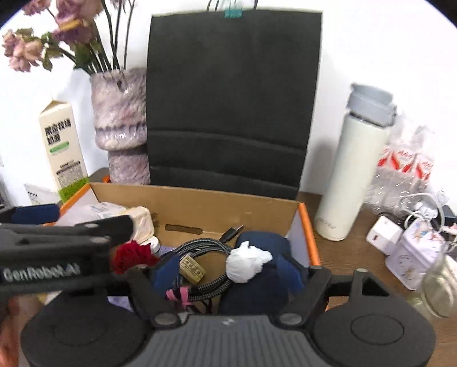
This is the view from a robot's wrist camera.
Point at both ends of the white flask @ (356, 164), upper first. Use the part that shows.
(376, 87) and (325, 238)
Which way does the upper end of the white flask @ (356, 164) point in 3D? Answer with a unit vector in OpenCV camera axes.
x=0.06, y=-0.85, z=-0.52
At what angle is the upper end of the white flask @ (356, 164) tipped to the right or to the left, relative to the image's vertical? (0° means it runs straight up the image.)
19° right.
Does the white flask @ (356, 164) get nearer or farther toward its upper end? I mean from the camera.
Nearer.
